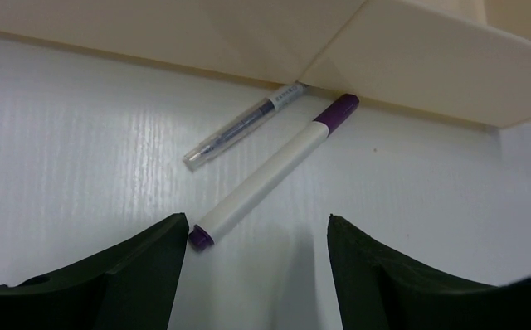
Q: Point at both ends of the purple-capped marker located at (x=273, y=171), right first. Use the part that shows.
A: (x=355, y=95) and (x=193, y=246)
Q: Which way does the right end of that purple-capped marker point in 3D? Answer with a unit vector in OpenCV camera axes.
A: x=0.69, y=-0.63, z=0.35
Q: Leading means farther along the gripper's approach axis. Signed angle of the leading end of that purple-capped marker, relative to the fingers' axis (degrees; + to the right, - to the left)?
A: 45
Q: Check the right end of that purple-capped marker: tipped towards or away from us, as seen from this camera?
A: away
